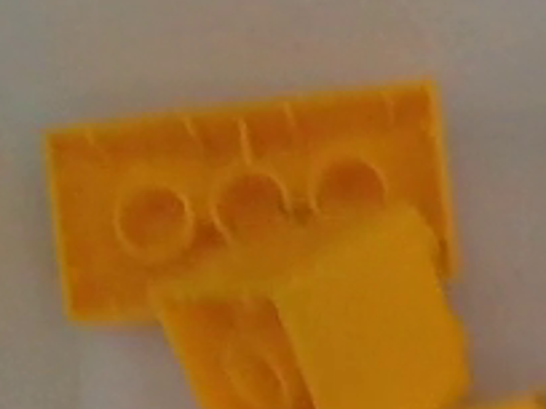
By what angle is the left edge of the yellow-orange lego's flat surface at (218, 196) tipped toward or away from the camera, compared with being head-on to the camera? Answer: 11° away from the camera
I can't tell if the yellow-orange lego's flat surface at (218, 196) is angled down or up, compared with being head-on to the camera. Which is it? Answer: Up
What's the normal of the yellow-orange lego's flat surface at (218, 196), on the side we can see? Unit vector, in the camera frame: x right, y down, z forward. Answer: (-0.15, -0.15, -0.98)
